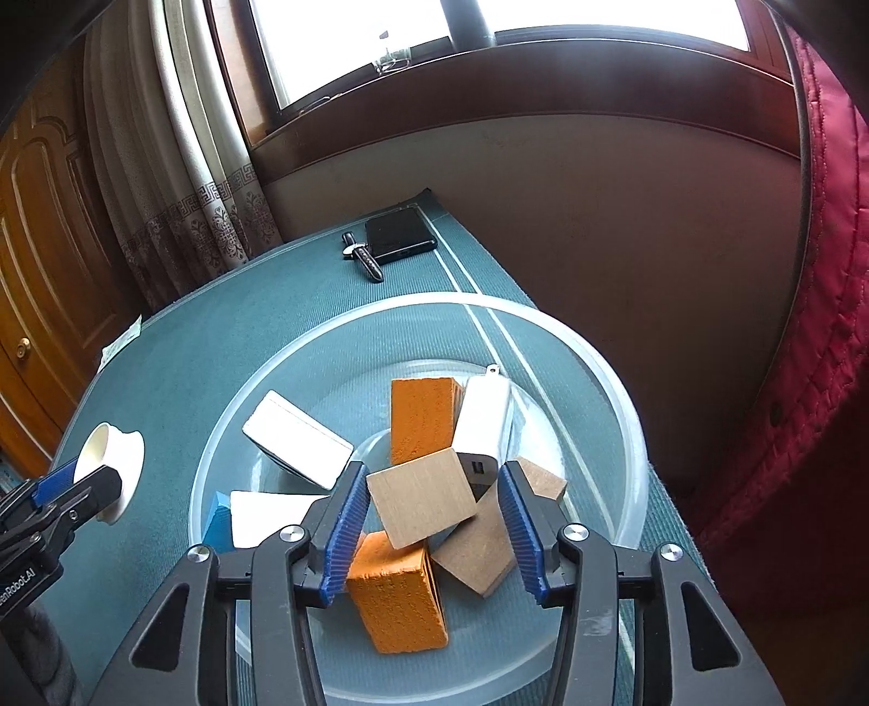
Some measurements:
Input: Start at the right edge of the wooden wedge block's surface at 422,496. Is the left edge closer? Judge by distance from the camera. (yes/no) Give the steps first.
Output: Normal (right, down, forward): [0.34, -0.37, -0.86]
Result: yes
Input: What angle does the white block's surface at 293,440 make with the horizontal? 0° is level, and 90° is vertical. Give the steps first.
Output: Normal (right, down, forward): [0.43, -0.42, -0.80]
Up: [-0.22, -0.73, -0.64]
Result: 43 degrees
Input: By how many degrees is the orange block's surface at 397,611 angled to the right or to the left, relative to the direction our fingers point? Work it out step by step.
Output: Normal (right, down, forward): [-0.04, -0.11, -0.99]
Fingers: [0.01, -0.17, 0.99]
Result: 2 degrees to the left
